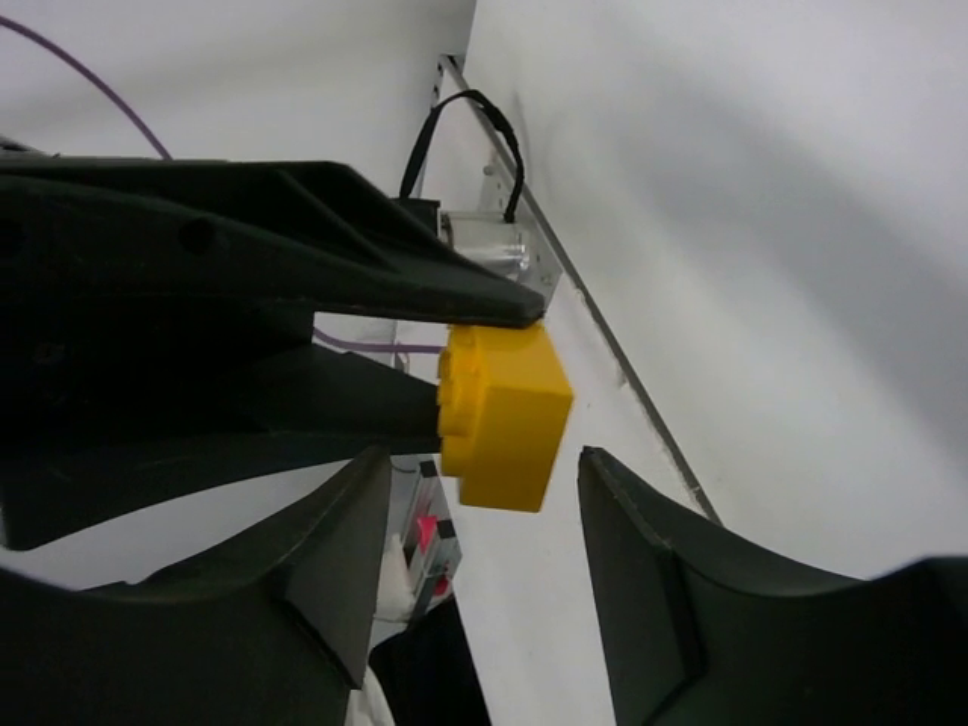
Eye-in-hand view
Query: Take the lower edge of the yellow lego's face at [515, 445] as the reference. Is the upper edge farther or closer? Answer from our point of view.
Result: Closer.
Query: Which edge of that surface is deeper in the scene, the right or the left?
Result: The right edge.
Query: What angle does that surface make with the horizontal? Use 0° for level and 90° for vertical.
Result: 73 degrees.
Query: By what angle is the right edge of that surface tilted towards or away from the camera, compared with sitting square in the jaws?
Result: Away from the camera by 5 degrees.
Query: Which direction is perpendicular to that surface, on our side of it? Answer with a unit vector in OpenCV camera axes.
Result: [0.08, 0.44, -0.89]
